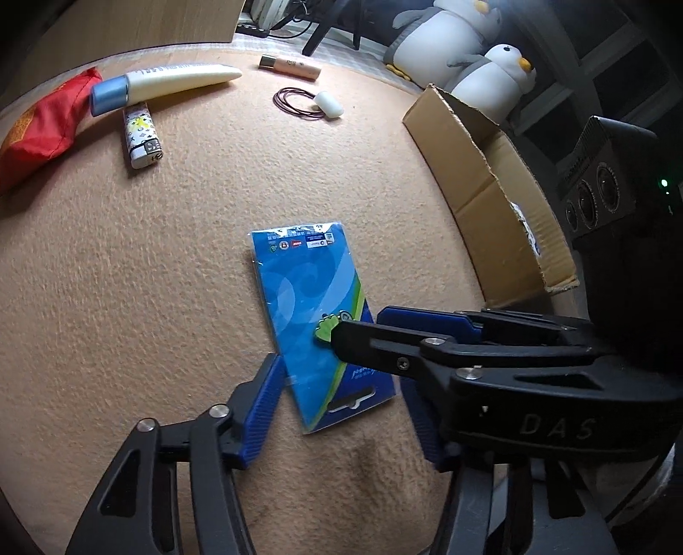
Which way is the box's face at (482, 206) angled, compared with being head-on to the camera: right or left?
Left
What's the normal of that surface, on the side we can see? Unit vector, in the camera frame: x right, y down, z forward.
x=-0.91, y=0.10, z=-0.41
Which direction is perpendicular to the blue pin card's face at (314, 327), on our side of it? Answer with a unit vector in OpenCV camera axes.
x=0.36, y=-0.34, z=-0.87
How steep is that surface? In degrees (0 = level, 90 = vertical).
4°
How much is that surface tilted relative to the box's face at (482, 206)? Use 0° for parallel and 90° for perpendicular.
90°
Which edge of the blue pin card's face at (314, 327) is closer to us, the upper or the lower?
Lower
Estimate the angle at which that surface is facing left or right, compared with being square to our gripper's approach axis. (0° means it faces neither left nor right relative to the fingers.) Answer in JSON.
{"direction": "right", "degrees": 24}
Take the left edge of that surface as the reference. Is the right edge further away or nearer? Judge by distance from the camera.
Further away
